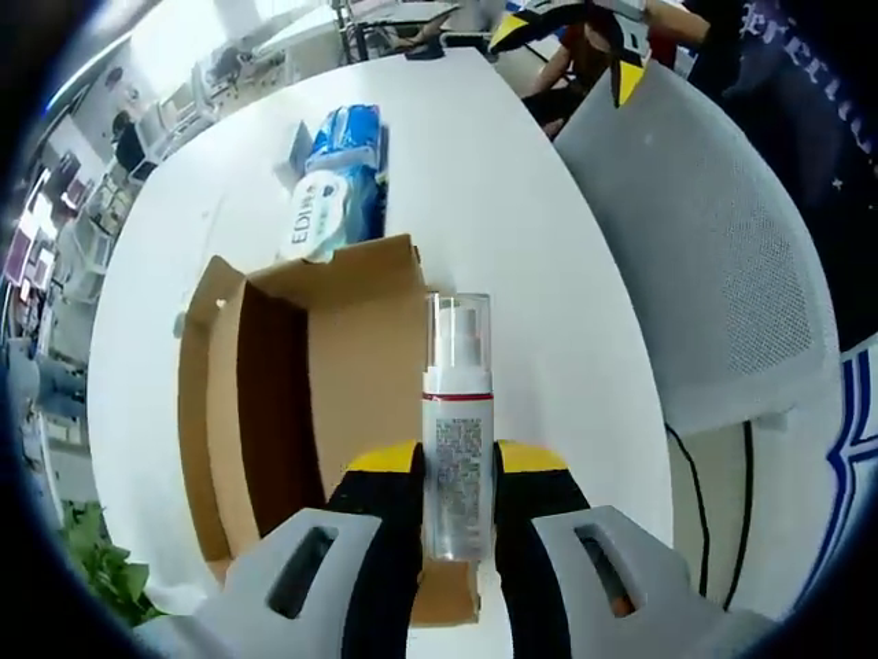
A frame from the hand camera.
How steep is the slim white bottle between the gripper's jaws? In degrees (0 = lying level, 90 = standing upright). 7 degrees
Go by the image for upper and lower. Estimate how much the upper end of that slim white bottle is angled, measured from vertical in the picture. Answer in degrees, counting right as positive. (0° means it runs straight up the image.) -1
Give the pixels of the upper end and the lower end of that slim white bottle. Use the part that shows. (456,294) and (461,560)
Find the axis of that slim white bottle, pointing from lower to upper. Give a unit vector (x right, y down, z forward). [-0.01, -0.98, 0.18]
